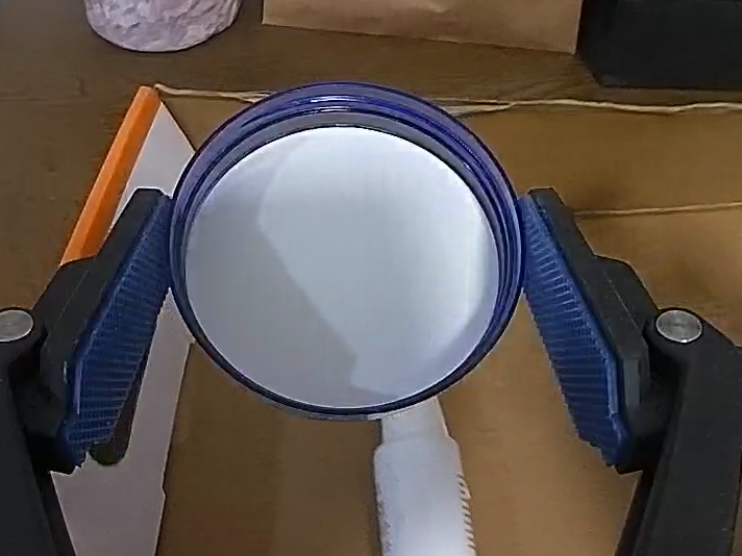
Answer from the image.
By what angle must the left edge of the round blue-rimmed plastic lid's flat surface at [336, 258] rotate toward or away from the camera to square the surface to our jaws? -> turn it toward the camera by 3 degrees
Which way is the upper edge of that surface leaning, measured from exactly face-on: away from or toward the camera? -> away
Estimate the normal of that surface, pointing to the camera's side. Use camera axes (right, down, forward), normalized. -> (0.01, -0.14, -0.99)
